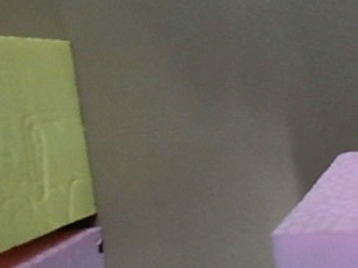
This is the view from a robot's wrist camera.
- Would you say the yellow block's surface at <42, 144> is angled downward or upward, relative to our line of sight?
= Upward
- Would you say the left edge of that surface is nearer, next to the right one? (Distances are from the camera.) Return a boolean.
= True
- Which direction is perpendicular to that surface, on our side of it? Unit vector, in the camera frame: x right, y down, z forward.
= [0.90, -0.12, -0.41]
